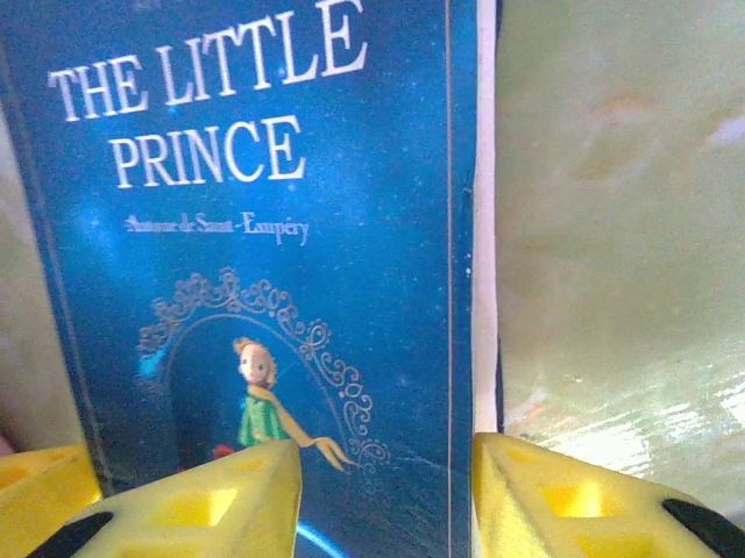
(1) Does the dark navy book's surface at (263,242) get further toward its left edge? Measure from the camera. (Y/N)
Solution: Y
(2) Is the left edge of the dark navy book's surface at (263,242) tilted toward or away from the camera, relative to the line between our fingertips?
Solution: away
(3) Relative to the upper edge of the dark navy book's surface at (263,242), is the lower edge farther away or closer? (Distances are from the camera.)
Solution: farther away
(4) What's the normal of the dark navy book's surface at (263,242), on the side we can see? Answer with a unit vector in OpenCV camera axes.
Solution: x=-0.41, y=0.23, z=-0.88
